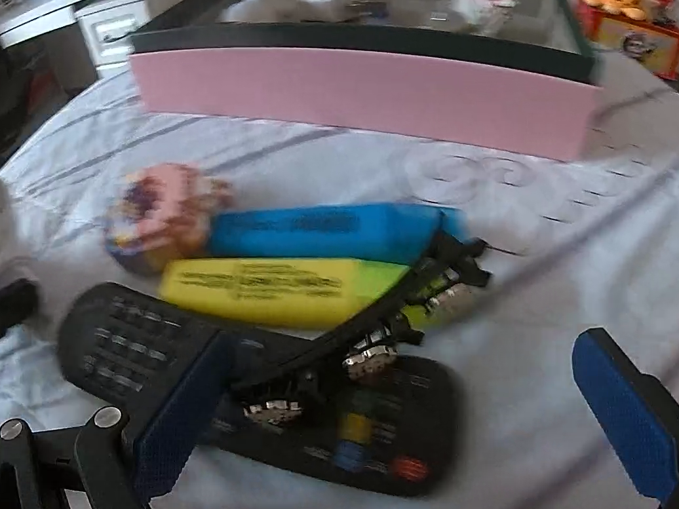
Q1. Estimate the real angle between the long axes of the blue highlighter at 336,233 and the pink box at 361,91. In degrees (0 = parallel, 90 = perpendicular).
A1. 13 deg

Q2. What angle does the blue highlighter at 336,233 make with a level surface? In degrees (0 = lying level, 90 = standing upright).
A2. 3 deg

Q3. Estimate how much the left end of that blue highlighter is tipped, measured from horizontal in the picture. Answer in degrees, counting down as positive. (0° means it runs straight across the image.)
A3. 1

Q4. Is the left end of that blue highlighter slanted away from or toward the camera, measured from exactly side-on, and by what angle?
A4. away by 12 deg

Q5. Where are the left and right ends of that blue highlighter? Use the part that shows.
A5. 206,235 and 466,229

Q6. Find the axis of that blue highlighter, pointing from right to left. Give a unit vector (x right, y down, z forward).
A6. (-0.98, 0.02, 0.18)

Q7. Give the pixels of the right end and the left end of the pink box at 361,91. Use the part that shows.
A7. 593,131 and 128,79

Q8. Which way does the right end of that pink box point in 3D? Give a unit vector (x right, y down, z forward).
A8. (0.95, 0.20, -0.26)

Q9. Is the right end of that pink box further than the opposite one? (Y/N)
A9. N

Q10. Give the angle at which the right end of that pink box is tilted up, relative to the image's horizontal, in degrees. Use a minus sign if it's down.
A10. -6

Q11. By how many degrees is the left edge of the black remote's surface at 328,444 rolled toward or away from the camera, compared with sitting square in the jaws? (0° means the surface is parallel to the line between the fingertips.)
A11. toward by 4 deg

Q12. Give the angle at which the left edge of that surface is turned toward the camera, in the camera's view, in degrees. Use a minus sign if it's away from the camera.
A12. -5

